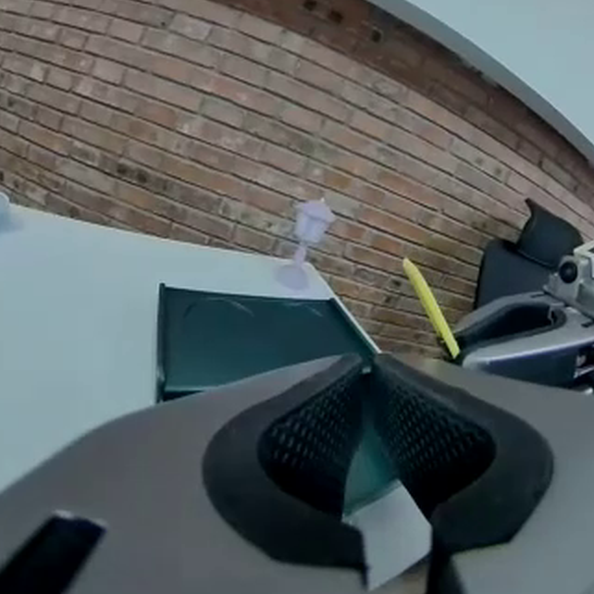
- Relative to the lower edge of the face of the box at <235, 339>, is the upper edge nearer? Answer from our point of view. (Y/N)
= N
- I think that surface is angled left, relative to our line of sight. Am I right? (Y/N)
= N
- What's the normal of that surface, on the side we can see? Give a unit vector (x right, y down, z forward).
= [0.33, -0.78, -0.53]
